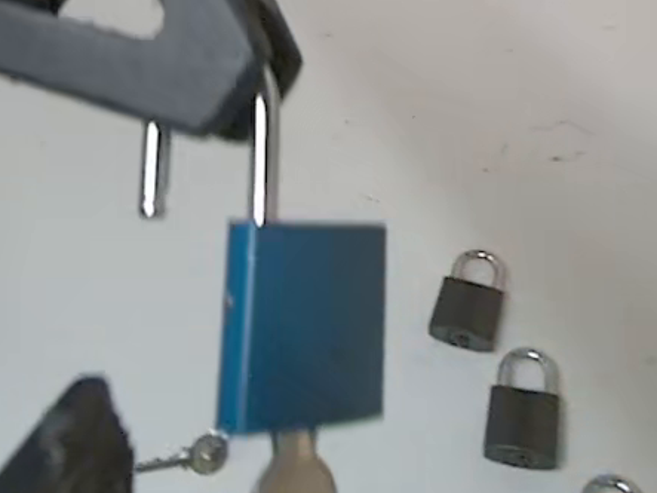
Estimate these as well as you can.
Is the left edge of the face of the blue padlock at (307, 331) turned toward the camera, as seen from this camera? Yes.
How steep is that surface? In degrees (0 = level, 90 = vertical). 56 deg.
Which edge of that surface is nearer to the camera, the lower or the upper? The upper edge.
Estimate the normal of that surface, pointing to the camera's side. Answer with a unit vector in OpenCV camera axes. x=0.48, y=0.10, z=-0.87
